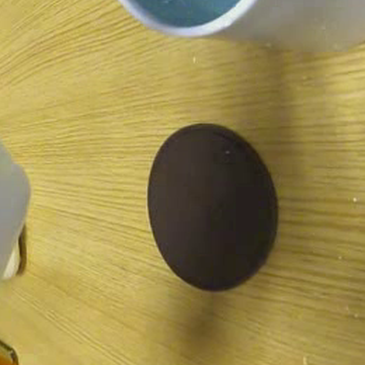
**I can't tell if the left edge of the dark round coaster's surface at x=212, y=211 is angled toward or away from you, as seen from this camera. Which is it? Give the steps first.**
Normal (right, down, forward): x=-0.66, y=0.10, z=-0.75
Result: Away

